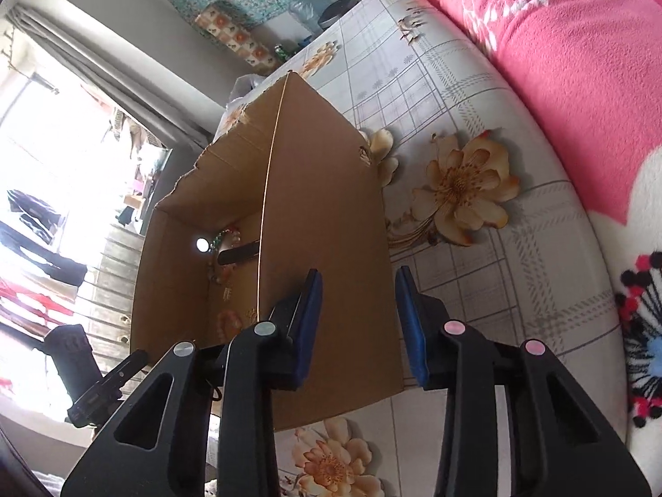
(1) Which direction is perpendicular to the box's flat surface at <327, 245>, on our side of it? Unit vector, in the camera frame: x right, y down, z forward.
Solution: [0.74, -0.28, -0.61]
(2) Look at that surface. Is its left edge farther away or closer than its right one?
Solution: closer
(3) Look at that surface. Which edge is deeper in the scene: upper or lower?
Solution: upper
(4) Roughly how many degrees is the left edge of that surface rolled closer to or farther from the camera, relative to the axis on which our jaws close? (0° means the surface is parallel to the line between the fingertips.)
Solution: closer by 52 deg
